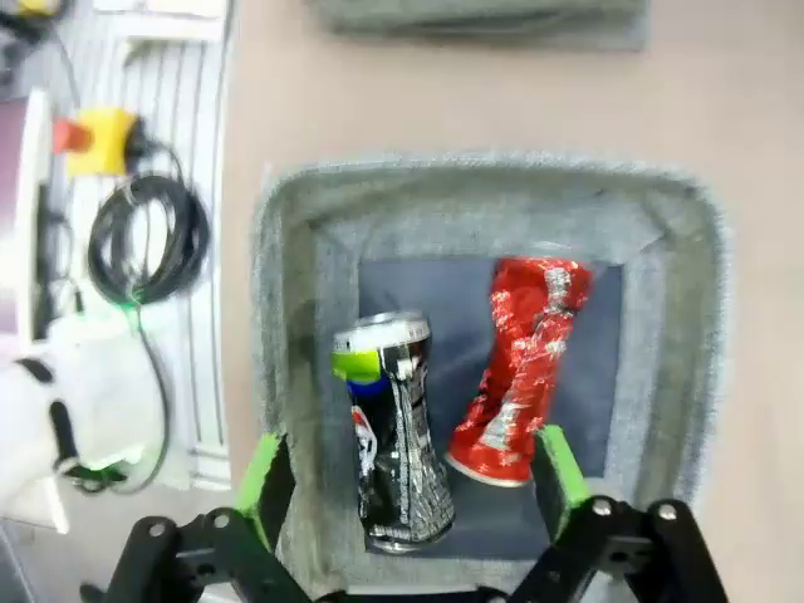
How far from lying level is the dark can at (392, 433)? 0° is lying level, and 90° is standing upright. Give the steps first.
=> Ends: lower (411, 551); upper (375, 315)
Axis, upper to lower (right, down, forward): x=0.13, y=0.99, z=0.10
Up: x=-0.16, y=0.08, z=-0.98
Result: 2°
